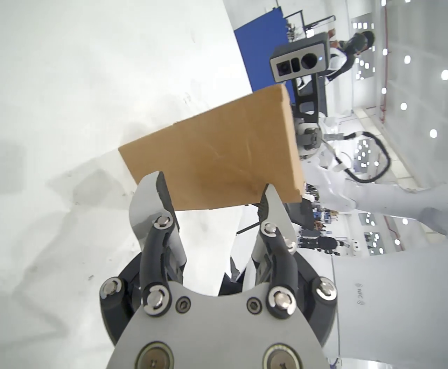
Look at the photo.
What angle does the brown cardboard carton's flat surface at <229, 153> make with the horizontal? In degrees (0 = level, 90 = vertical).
86°

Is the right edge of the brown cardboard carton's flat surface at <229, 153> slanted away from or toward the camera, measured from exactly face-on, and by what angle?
17° toward the camera

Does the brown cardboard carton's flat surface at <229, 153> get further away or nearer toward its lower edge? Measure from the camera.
further away

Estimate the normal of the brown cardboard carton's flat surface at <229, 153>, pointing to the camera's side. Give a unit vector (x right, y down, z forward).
(-0.31, 0.45, -0.84)

